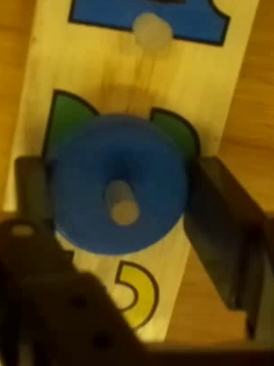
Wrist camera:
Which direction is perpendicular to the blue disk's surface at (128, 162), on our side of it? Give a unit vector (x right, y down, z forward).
(0.20, 0.28, -0.94)
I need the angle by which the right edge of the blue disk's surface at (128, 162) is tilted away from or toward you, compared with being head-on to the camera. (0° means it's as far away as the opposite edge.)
11° away
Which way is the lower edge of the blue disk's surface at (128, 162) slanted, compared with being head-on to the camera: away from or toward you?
away
